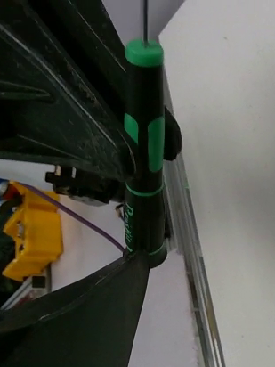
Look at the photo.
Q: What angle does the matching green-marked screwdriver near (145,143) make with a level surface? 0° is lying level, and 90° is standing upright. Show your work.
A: Ends: lower (145,267); upper (146,1)
Axis, upper to lower (right, down, forward): x=0.00, y=0.78, z=0.63
Up: x=-0.85, y=-0.22, z=-0.47
Result: 28°
